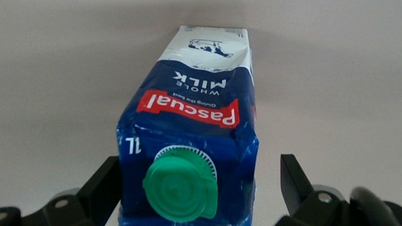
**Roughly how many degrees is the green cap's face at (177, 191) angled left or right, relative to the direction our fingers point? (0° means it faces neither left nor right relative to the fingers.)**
5° left

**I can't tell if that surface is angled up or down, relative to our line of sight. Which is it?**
down

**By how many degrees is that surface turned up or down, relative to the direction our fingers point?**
1° down

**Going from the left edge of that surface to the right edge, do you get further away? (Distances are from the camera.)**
no

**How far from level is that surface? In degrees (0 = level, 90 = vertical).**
12°

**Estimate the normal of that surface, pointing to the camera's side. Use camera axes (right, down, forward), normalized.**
[-0.15, 0.32, -0.94]

